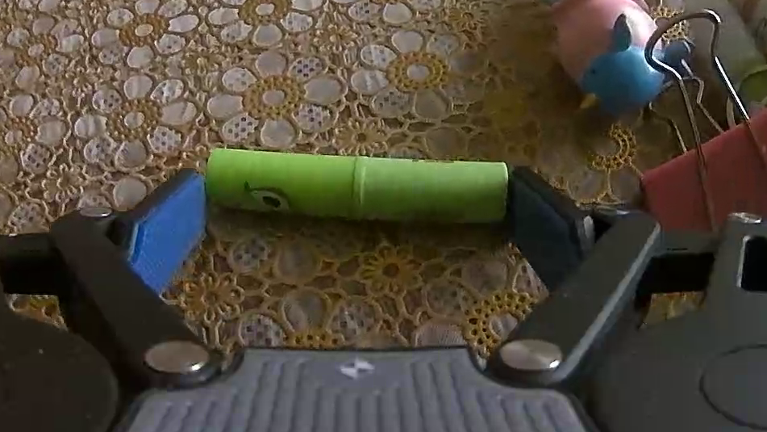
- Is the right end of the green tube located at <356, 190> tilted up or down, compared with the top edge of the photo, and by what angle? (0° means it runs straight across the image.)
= 5 degrees down
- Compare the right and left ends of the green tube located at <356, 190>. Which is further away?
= left
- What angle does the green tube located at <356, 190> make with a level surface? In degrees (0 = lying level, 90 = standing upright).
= 0 degrees
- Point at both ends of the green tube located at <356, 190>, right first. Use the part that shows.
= <508, 199> and <204, 173>
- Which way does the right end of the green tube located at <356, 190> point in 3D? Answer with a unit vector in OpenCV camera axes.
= (0.99, 0.09, -0.09)
